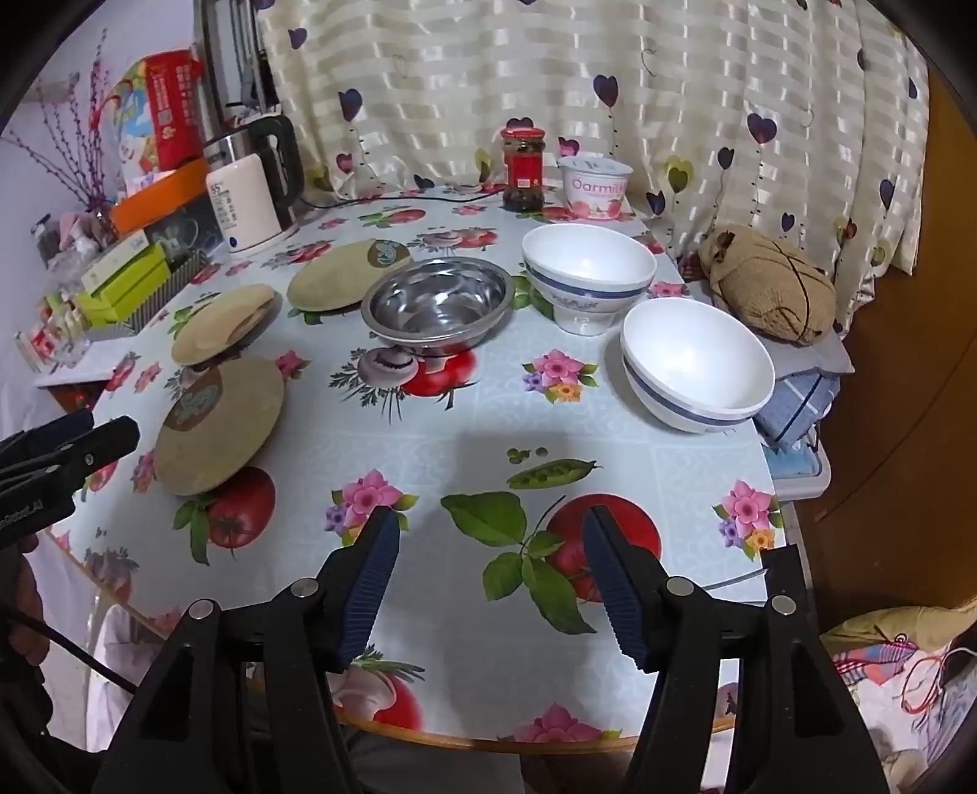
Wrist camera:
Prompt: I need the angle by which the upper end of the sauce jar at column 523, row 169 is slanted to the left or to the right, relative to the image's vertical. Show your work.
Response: Ends: upper column 522, row 127; lower column 523, row 211
Result: Left by 1°

